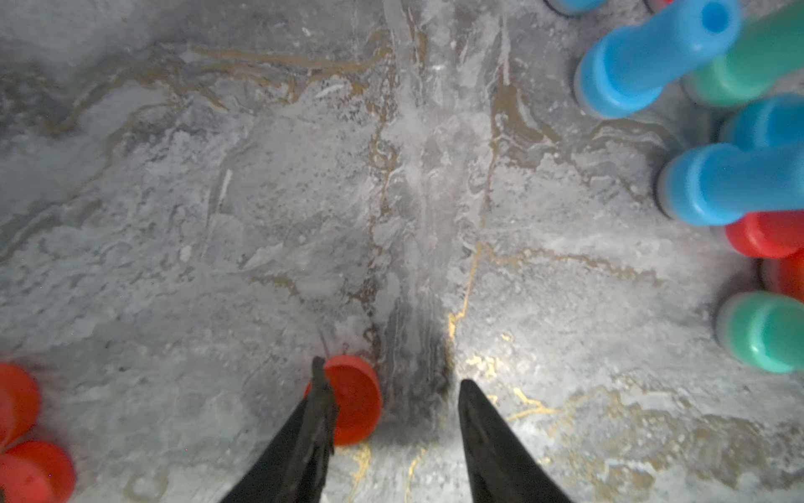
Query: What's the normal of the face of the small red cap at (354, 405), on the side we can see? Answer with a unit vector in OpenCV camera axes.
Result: (0.00, 0.05, -1.00)
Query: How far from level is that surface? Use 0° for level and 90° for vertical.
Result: 5 degrees
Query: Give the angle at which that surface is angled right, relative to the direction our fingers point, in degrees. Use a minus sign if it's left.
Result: -1
